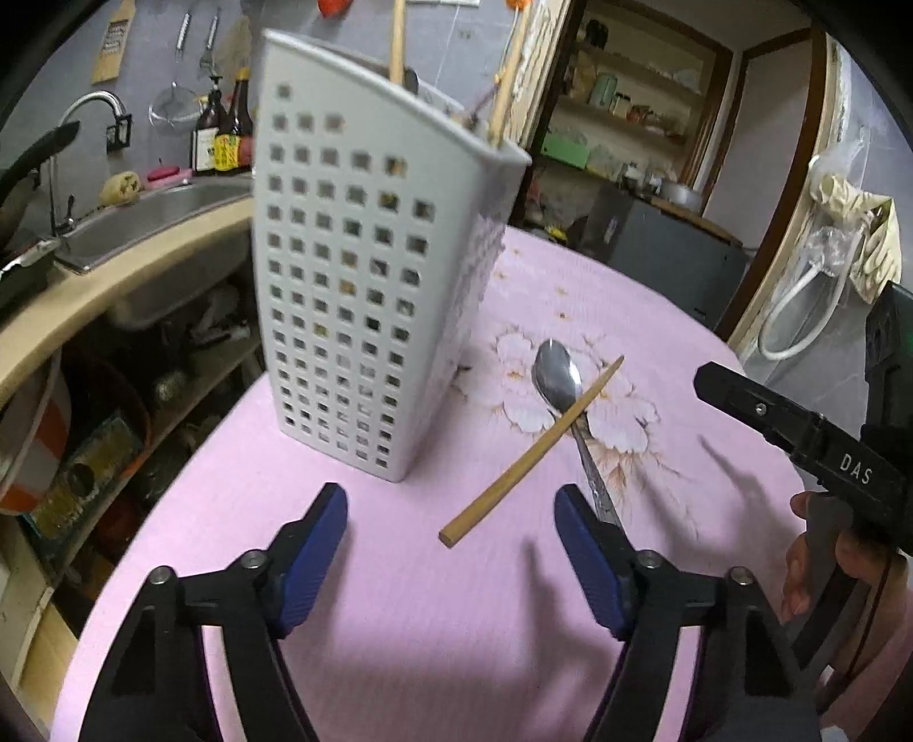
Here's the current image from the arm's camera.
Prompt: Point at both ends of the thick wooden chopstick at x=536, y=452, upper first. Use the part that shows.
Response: x=623, y=356 and x=442, y=542

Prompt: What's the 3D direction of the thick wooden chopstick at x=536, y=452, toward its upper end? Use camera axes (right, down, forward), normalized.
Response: [0.66, -0.37, 0.66]

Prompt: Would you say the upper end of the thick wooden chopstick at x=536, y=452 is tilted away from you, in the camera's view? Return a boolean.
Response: true

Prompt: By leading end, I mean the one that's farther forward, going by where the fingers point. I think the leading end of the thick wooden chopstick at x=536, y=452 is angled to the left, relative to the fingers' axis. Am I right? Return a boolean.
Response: false

